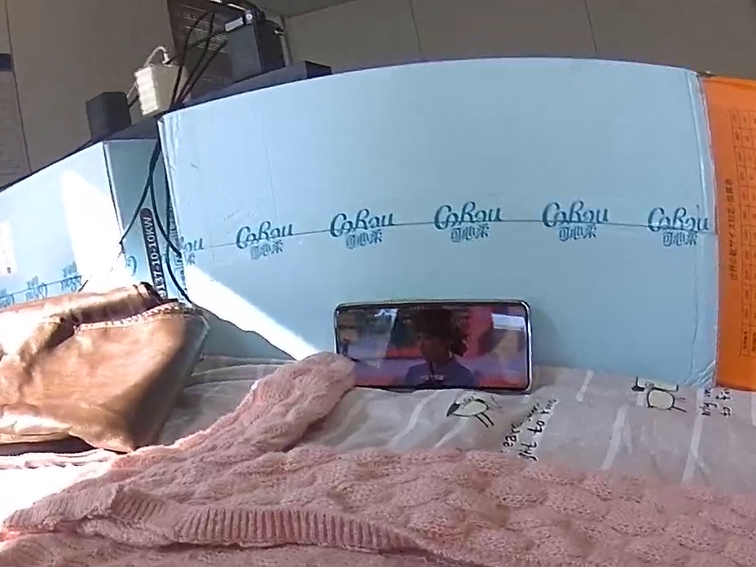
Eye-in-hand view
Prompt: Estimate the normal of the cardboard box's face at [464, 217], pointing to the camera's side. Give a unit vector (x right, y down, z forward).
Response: (-0.21, 0.10, -0.97)

